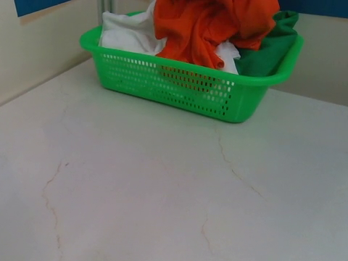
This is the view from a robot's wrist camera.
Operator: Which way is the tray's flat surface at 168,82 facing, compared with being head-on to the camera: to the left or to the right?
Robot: Left
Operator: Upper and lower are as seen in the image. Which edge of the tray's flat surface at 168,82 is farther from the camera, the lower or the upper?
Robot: Lower
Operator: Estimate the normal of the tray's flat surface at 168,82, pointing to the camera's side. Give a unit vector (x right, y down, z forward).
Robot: [-0.39, 0.66, -0.64]
